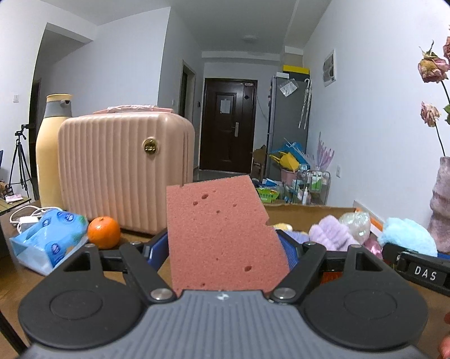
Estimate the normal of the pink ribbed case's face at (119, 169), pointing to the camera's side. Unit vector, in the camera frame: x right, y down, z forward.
x=-0.08, y=0.22, z=-0.97

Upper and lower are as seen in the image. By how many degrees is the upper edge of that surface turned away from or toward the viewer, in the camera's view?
12 degrees toward the viewer

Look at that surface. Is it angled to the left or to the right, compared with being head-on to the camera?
to the left

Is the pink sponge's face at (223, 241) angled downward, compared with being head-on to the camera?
no

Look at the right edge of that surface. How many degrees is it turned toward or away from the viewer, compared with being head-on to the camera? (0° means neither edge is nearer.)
0 degrees

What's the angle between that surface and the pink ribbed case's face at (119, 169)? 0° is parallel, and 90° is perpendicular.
62 degrees

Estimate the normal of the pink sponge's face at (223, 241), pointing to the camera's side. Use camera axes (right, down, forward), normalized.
x=0.01, y=-0.76, z=-0.66

